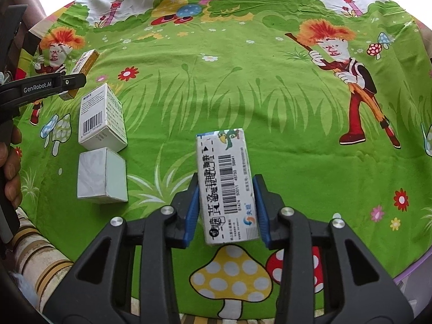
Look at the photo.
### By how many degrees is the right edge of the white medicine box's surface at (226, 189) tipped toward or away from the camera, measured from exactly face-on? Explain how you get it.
Normal (right, down, forward): (-0.14, -0.25, -0.96)
Result: 5° toward

